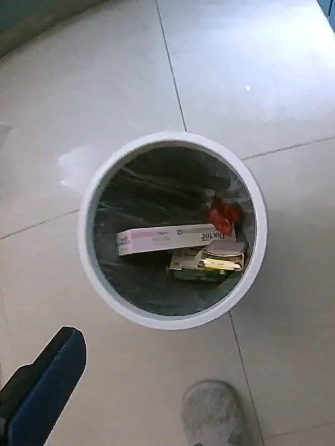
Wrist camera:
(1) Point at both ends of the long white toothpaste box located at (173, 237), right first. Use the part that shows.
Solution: (229, 231) and (117, 243)
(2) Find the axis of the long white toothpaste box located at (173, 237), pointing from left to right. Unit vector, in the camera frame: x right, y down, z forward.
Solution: [0.86, -0.06, 0.50]
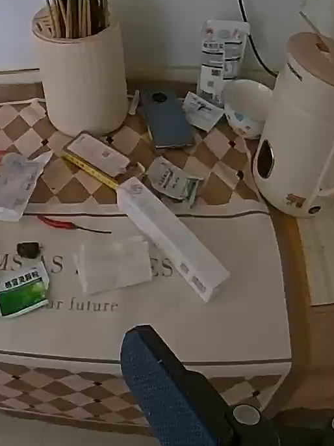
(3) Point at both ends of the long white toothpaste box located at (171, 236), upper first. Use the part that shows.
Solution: (121, 184) and (218, 290)
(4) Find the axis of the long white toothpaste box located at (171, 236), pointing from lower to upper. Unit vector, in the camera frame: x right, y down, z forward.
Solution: [-0.66, -0.65, 0.38]
